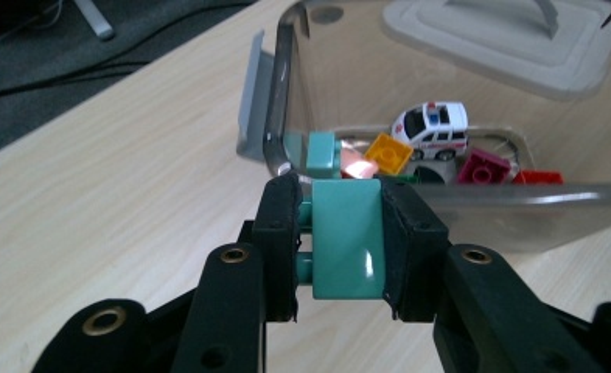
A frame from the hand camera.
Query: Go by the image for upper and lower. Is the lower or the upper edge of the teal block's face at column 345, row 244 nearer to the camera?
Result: Lower
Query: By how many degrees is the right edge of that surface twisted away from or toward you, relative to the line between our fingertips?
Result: Toward by 3 degrees
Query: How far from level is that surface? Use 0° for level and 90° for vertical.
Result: 8 degrees
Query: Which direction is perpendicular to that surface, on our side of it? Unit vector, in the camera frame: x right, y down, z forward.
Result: (-0.05, -0.37, -0.93)
